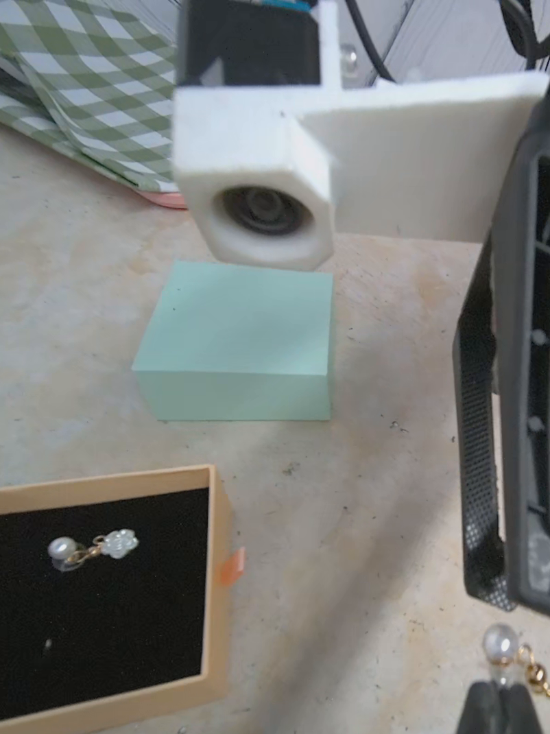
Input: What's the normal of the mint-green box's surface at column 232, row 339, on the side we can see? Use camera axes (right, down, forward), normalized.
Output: [-0.11, -0.72, -0.69]
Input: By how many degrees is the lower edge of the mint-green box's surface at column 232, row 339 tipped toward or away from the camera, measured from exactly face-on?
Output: Toward the camera by 49 degrees
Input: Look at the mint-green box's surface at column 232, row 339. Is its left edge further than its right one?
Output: Yep
